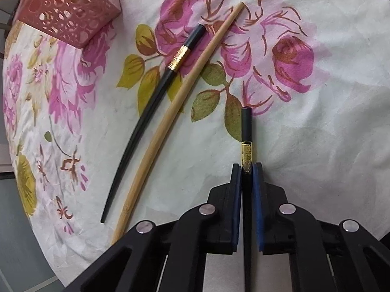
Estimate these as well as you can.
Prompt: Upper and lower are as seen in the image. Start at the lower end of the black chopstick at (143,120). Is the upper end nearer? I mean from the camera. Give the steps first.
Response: Ends: upper (203,25); lower (102,223)
Axis, lower to upper (right, down, forward): x=0.50, y=-0.83, z=-0.25
Result: yes

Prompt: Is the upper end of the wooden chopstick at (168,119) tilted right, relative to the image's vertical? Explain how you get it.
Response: Ends: upper (242,2); lower (115,245)
Result: yes

